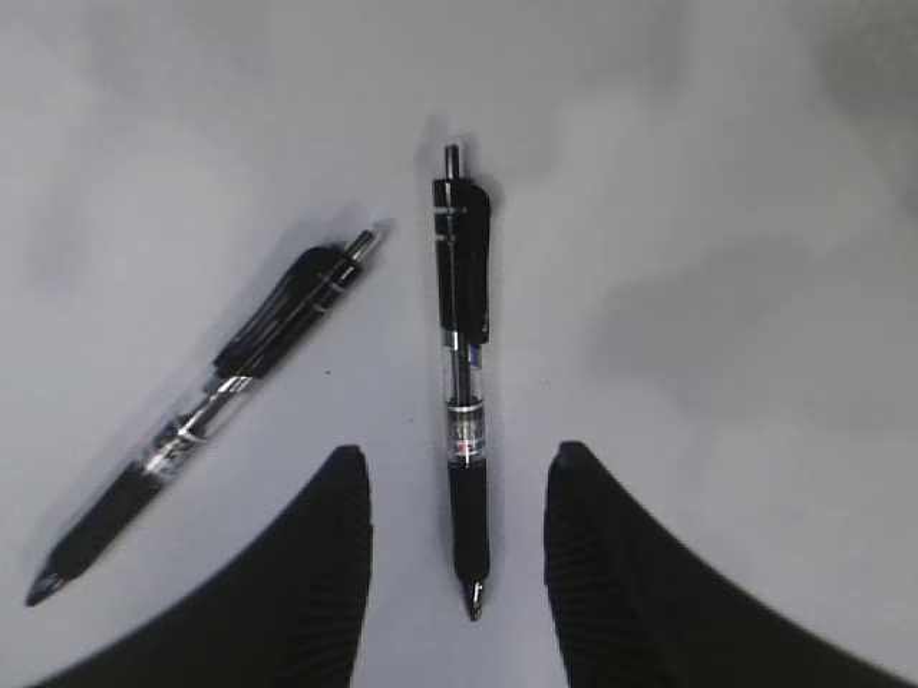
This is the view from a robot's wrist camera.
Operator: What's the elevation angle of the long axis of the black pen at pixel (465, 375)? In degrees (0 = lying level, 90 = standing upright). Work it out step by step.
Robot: Ends: upper (460, 145); lower (470, 620)
Axis, lower to upper (right, down, forward): [-0.02, -0.98, -0.21]
Up: [0.09, 0.24, -0.97]
Result: 2°
